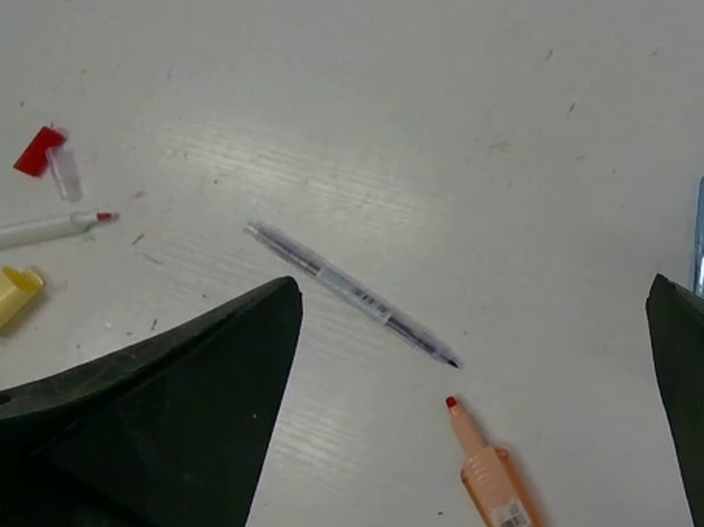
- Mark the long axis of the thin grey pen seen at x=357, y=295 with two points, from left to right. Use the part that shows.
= x=249, y=223 and x=461, y=364
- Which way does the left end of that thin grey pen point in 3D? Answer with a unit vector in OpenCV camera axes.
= [-0.79, -0.53, 0.31]
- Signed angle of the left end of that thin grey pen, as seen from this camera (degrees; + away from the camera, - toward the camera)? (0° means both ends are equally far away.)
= 17
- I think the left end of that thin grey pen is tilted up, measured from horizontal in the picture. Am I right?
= Yep.
